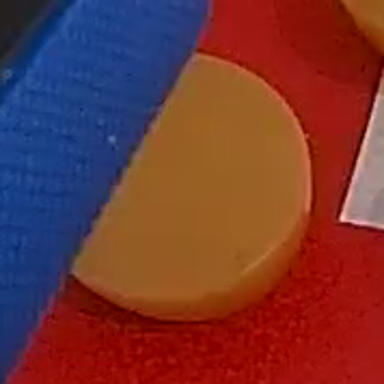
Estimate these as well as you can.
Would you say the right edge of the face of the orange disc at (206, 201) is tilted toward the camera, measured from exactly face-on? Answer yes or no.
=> Yes.
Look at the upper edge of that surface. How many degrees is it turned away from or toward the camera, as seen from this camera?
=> Away by 28°.
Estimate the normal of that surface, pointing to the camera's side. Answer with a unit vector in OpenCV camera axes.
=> x=-0.22, y=-0.47, z=-0.85
